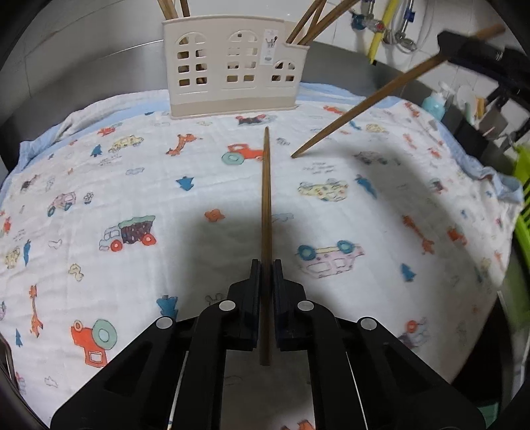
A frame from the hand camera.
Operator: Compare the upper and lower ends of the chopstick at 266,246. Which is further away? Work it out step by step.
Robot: Ends: lower 265,365; upper 266,126
Axis, upper to lower (right, down, forward): [-0.01, 0.79, -0.61]
Result: upper
